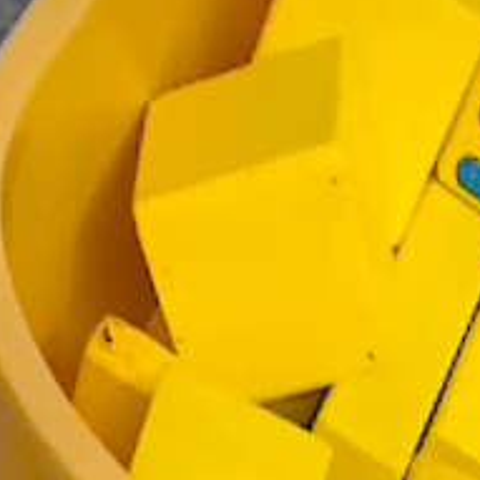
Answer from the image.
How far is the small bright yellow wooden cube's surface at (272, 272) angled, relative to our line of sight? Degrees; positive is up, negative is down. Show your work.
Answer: Normal (right, down, forward): x=0.01, y=0.36, z=-0.93
Result: -22
